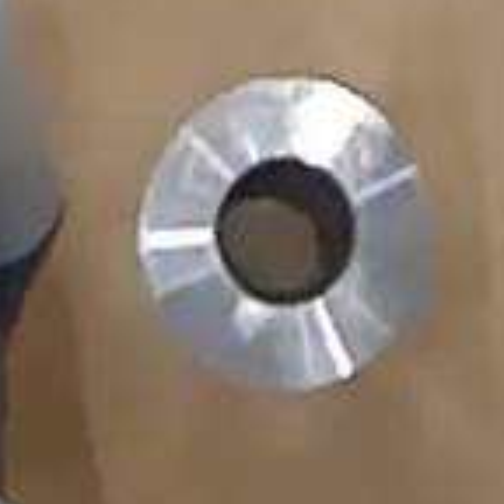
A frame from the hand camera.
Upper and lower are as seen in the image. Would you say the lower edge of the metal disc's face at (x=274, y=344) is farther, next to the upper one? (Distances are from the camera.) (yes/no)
Yes

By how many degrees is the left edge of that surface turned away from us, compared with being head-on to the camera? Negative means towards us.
2

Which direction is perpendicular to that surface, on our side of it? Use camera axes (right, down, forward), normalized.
x=-0.04, y=0.12, z=-0.99

